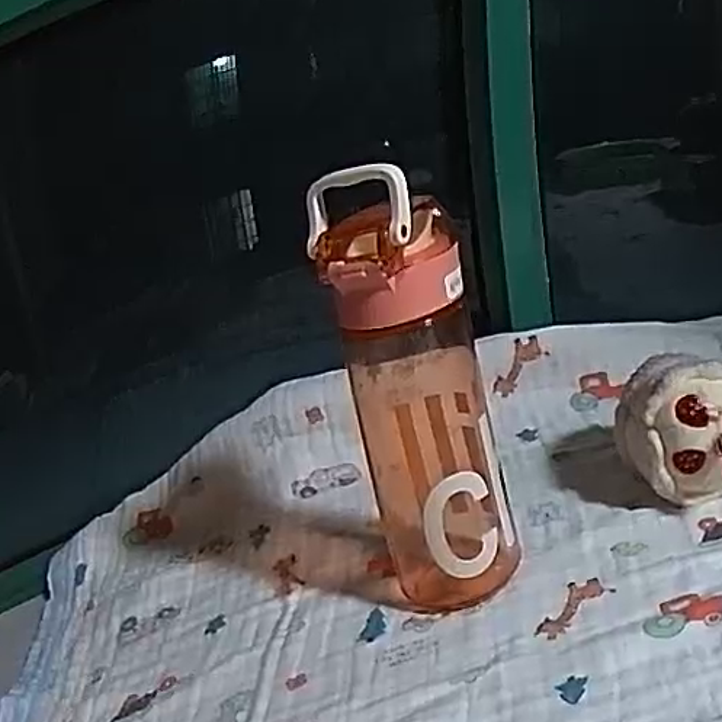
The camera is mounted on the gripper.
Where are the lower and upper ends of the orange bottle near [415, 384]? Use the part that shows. [473, 606] and [376, 158]
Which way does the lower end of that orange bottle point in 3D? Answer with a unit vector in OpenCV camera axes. x=0.26, y=0.93, z=0.26
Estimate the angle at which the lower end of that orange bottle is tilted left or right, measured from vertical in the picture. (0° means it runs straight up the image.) Right by 12°.
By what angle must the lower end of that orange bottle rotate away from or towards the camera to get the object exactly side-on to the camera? Turn it towards the camera by 19°.
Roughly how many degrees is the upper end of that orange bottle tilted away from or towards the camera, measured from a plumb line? Away by 1°.
